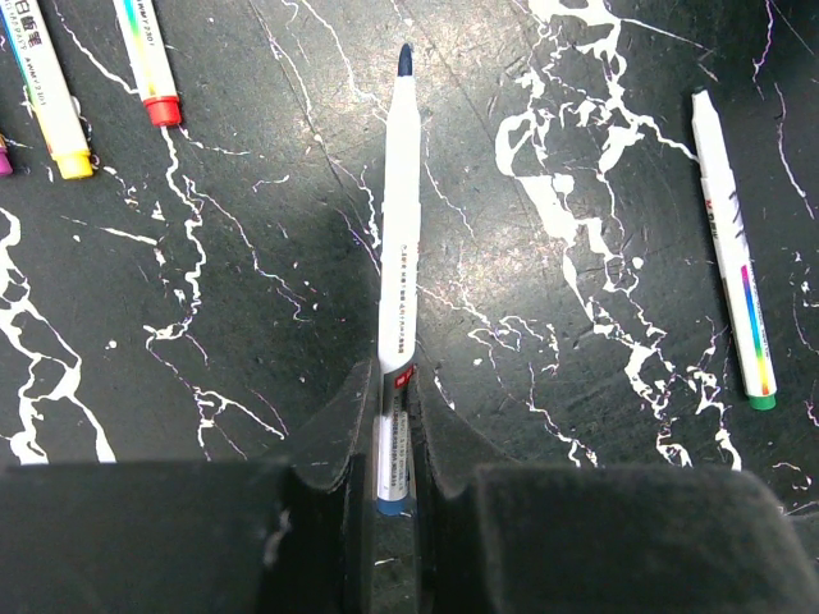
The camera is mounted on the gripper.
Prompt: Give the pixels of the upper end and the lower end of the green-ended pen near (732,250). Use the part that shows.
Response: (698,92) and (765,410)

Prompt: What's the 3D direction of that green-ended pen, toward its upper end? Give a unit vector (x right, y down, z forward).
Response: [-0.36, -0.90, -0.25]

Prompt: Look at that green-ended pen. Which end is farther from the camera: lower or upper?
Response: The lower end.

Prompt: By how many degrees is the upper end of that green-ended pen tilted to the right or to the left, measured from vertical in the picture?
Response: To the left by 12 degrees.

